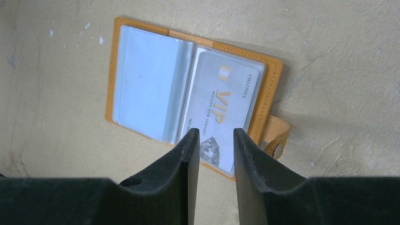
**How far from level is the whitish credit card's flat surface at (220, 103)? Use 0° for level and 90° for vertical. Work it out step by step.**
Normal (right, down, forward): [-0.53, 0.14, -0.84]
Up: [-0.44, 0.23, -0.87]
Result: 7°.

